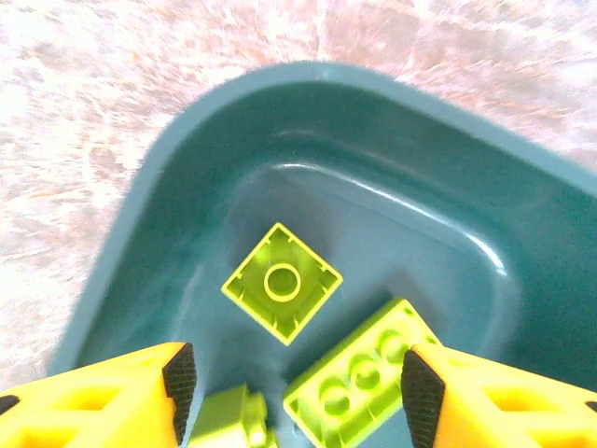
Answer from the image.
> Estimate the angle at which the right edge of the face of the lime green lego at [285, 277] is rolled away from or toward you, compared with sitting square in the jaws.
away from me by 1 deg
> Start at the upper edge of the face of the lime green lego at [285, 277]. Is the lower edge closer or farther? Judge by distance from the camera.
farther
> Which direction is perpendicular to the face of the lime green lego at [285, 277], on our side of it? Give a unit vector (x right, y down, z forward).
(0.01, 0.08, -1.00)
